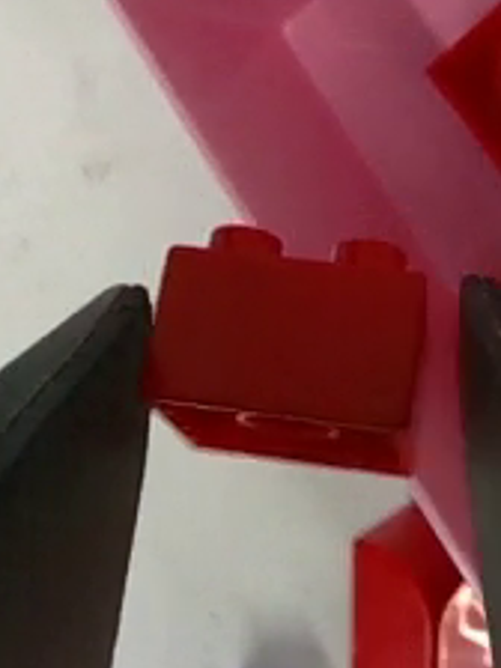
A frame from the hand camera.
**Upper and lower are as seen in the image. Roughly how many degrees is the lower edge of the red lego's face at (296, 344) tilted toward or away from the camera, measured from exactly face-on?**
Toward the camera by 9 degrees.

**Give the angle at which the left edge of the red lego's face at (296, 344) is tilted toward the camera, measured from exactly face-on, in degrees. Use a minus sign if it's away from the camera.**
-4

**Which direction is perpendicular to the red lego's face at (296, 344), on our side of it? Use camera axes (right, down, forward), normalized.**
[-0.11, -0.17, -0.98]

